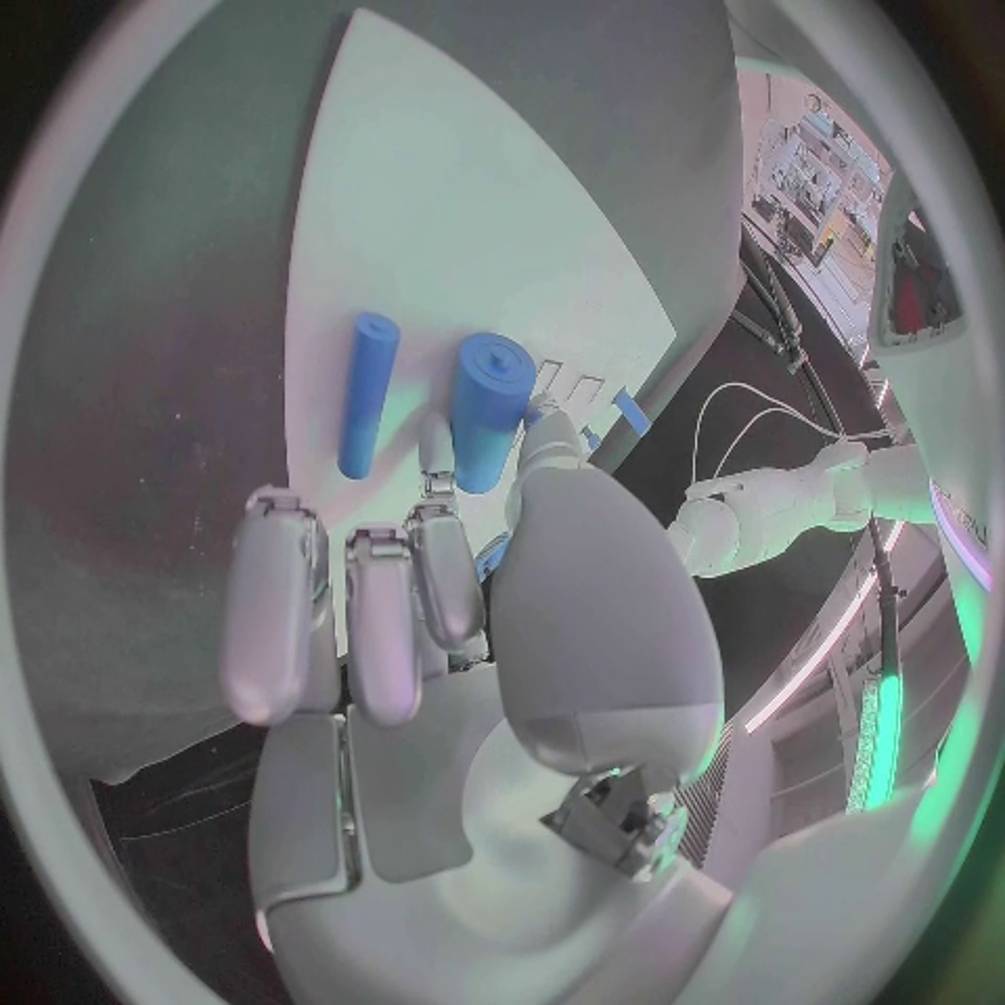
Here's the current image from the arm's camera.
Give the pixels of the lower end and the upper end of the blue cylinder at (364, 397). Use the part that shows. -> (351, 478) and (382, 317)
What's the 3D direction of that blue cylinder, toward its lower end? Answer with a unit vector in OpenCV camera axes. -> [-0.48, 0.63, 0.61]
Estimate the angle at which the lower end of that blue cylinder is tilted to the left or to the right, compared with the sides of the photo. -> To the left by 11°
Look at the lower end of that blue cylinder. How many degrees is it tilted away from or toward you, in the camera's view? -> Away from me by 36°
